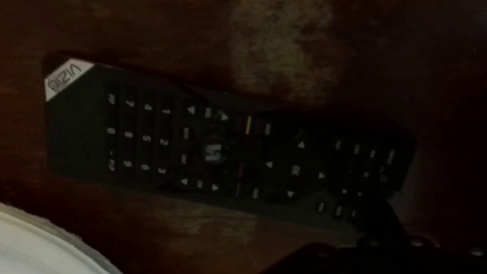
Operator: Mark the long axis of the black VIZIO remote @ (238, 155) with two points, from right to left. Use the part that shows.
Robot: (404, 193) and (34, 108)
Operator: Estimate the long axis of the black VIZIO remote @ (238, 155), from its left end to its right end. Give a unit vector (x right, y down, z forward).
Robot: x=0.97, y=0.22, z=-0.08
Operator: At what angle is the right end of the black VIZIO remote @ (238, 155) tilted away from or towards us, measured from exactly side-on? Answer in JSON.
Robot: {"direction": "towards", "degrees": 6}
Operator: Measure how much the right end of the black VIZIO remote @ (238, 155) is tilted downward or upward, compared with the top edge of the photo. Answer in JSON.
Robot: {"direction": "down", "degrees": 13}
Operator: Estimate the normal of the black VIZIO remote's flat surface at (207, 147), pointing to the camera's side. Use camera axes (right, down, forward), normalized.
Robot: x=-0.15, y=0.35, z=-0.92
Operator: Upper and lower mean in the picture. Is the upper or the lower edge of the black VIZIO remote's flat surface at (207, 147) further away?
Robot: the lower edge
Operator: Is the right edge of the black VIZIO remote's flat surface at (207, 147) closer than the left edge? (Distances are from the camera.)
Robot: yes
